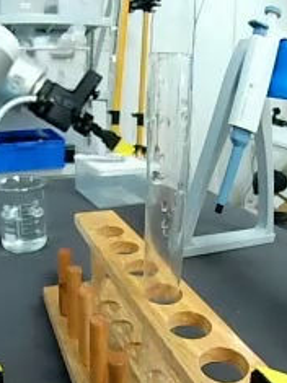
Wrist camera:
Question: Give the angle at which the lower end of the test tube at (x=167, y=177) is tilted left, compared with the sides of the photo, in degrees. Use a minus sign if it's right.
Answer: 2

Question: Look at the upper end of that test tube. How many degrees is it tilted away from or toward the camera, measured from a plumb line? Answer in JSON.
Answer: {"direction": "none", "degrees": 0}

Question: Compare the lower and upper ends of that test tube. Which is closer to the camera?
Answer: The upper end.

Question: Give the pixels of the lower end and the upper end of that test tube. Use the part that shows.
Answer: (x=160, y=303) and (x=170, y=52)

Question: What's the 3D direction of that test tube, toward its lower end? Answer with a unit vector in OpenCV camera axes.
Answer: [-0.02, 0.96, 0.28]

